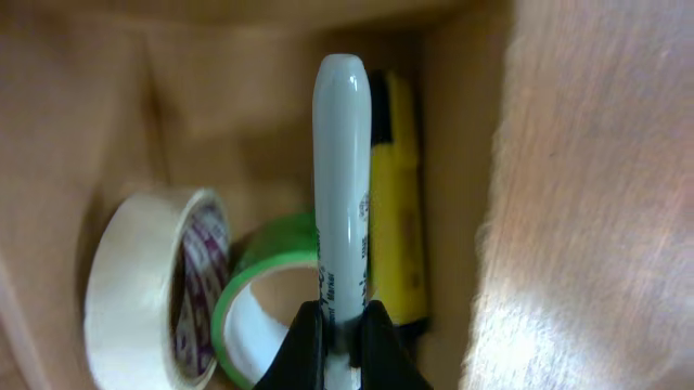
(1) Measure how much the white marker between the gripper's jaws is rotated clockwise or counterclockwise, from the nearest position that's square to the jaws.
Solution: 1° CCW.
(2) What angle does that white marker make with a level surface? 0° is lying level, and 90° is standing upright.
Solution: 1°.
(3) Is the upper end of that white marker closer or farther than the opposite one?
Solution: Closer.
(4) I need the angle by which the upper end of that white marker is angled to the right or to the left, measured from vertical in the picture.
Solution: 1° left.
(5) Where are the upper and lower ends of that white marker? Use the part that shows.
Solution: (338,54) and (344,389)
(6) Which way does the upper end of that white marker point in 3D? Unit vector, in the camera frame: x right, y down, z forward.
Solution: (-0.01, -0.94, -0.35)
